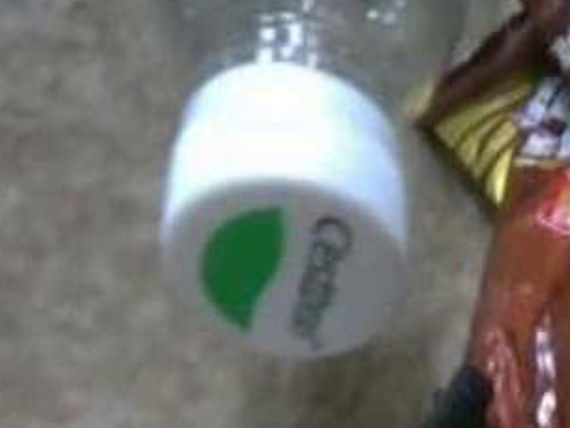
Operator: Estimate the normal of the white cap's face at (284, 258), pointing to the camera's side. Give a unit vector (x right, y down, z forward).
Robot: [-0.09, 0.69, -0.72]
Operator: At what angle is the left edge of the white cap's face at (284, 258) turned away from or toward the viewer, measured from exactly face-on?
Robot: 7 deg away
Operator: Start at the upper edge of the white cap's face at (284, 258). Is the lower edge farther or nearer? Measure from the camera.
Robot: Farther
